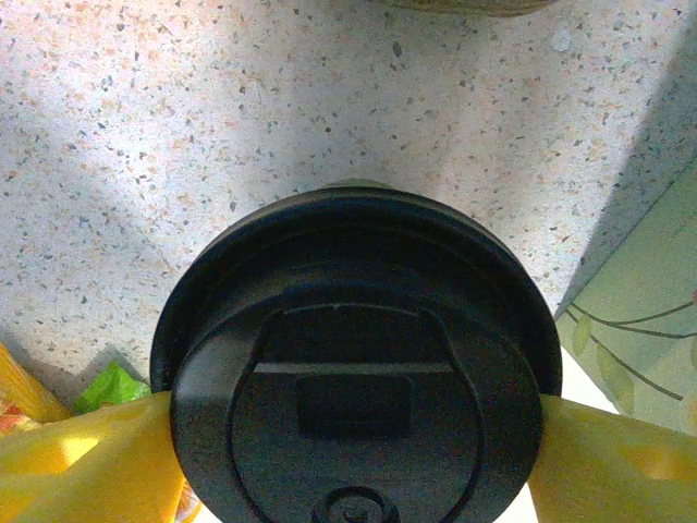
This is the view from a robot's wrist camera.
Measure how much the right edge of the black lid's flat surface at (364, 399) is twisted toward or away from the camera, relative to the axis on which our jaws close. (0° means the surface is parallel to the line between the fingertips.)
0 deg
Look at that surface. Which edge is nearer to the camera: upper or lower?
the upper edge
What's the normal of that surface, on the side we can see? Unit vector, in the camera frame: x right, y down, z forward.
x=-0.02, y=0.28, z=-0.96
